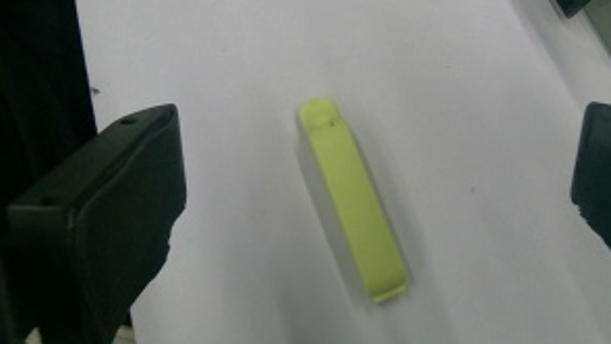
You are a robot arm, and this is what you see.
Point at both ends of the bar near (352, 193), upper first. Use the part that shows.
(314, 99) and (394, 297)
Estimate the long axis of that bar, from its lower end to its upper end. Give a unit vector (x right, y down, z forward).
[-0.35, -0.92, 0.19]
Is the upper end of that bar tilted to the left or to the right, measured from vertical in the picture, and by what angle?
left by 22°
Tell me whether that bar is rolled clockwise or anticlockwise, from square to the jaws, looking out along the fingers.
anticlockwise
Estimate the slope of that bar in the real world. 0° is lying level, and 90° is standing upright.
0°
